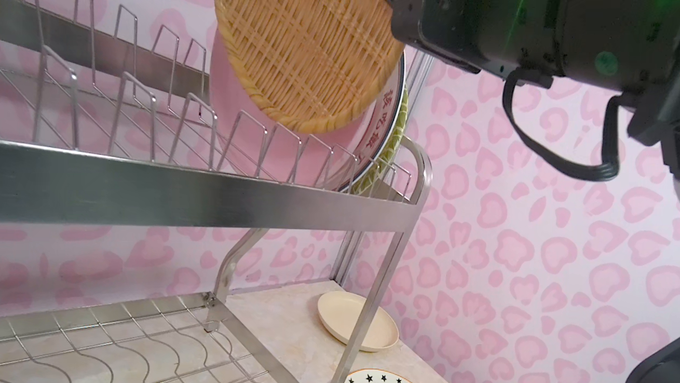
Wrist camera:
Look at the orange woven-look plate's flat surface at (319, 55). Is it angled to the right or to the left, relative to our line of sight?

To the left

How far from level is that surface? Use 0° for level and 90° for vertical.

88 degrees

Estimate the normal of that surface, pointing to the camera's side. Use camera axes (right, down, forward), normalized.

[-0.54, -0.04, -0.84]

